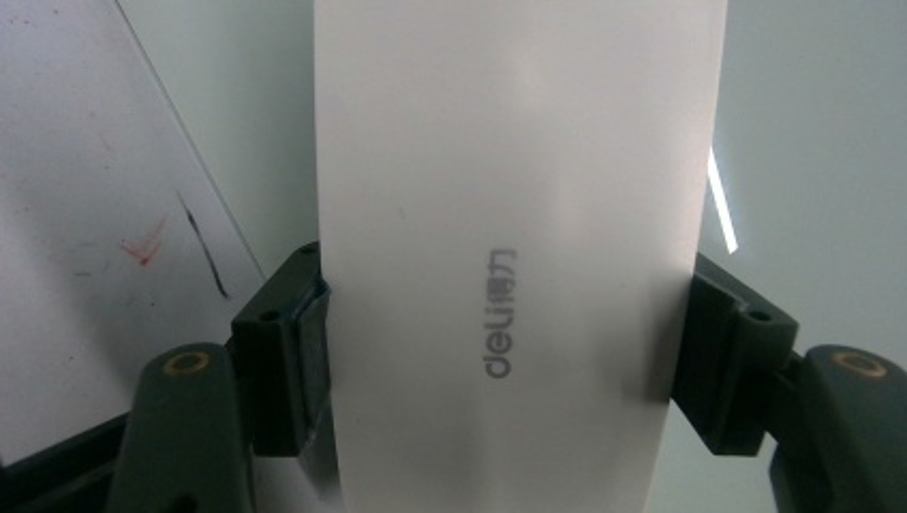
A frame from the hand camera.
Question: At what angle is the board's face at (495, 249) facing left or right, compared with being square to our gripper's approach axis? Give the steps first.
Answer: Normal (right, down, forward): (-0.03, 0.22, -0.98)
Fingers: (-0.01, -0.31, 0.95)
Result: Left by 2 degrees

